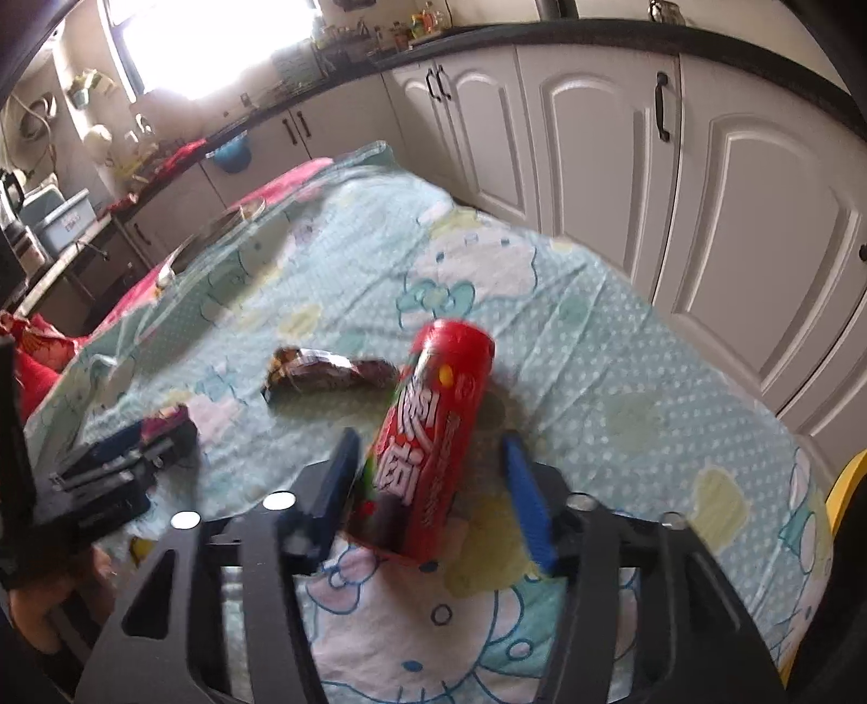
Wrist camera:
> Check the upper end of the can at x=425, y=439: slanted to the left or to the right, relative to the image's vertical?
to the right
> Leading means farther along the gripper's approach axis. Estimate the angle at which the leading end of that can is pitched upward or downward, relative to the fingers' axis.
44° upward
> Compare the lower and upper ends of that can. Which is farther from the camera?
the upper end
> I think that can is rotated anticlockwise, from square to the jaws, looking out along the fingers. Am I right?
nope
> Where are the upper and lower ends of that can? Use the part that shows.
x=456, y=319 and x=392, y=557
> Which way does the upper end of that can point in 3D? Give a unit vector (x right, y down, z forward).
x=0.24, y=-0.82, z=0.52
